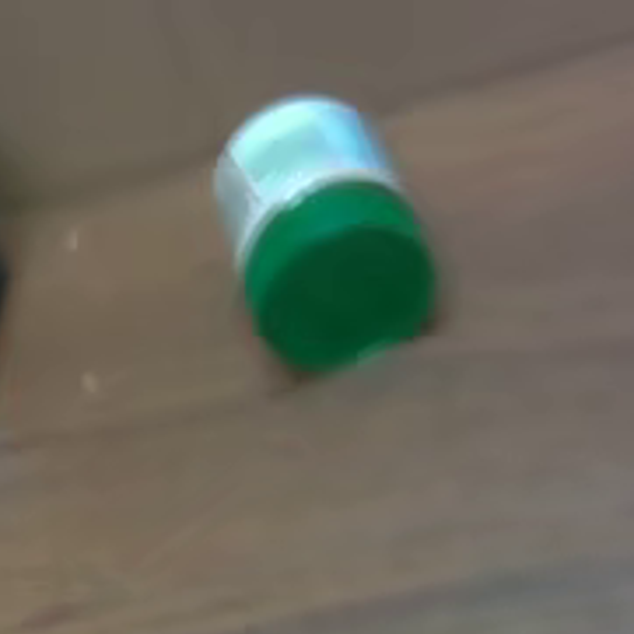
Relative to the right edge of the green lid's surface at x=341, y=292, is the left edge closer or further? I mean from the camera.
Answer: closer
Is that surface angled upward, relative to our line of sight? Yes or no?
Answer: no
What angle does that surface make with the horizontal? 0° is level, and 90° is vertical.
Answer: 87°
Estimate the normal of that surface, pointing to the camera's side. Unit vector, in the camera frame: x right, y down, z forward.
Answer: x=0.22, y=0.67, z=-0.71
